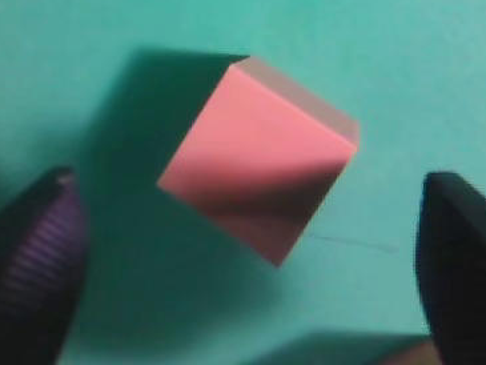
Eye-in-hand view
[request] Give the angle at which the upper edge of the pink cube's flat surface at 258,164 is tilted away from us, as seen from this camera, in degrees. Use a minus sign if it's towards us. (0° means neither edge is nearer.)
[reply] -8
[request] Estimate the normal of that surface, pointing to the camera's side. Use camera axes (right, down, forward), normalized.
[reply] x=-0.10, y=0.17, z=-0.98
